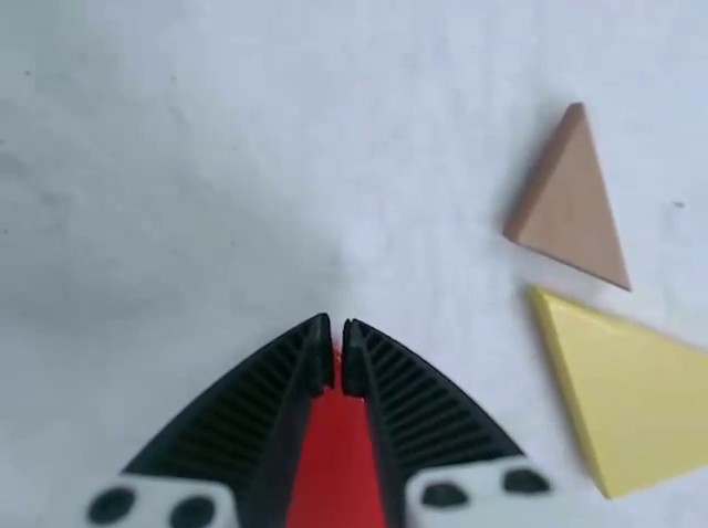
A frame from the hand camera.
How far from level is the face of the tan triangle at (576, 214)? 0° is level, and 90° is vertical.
4°
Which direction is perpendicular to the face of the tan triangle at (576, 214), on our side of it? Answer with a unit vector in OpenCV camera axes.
x=-0.02, y=0.21, z=-0.98
